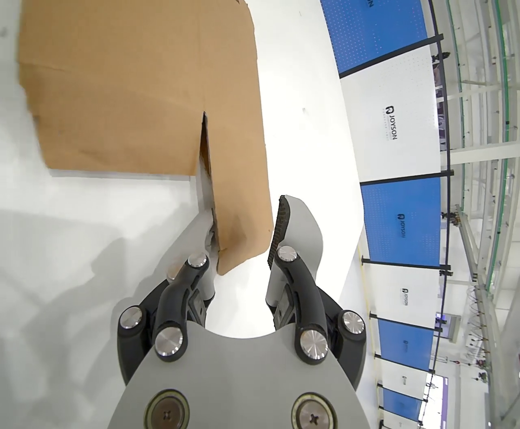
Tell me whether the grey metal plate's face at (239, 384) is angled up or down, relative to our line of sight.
up
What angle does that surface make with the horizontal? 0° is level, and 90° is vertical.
70 deg
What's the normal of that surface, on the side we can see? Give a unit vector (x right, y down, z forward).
x=0.03, y=-0.89, z=-0.45
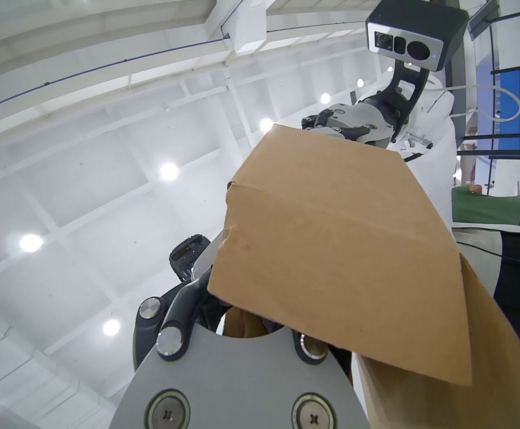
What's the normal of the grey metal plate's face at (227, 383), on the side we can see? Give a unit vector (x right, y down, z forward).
x=0.04, y=-0.79, z=-0.62
